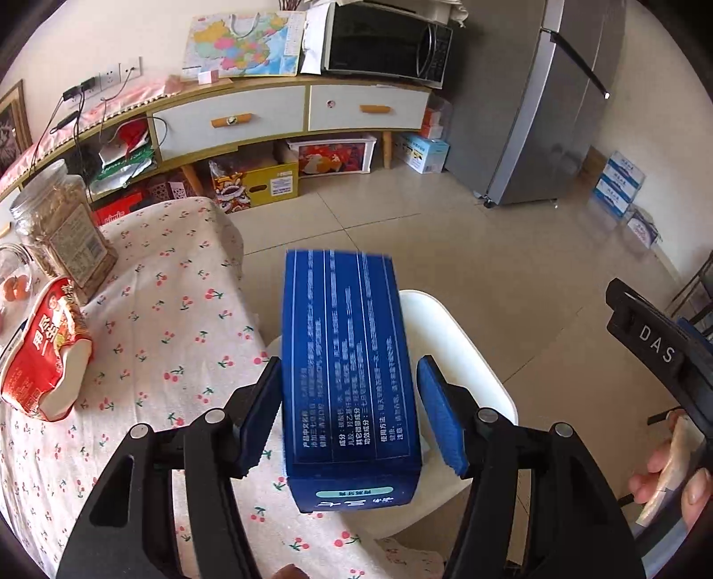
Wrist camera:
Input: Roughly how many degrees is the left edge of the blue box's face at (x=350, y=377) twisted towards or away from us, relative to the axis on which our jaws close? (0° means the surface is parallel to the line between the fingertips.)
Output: Towards us by 3 degrees.
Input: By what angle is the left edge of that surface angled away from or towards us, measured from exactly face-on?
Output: Towards us by 4 degrees.
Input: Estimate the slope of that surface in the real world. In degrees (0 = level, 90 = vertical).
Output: 3 degrees.
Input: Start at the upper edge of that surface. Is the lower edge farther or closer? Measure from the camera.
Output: Closer.
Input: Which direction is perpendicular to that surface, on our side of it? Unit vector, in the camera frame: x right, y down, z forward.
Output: [0.08, -0.60, -0.80]
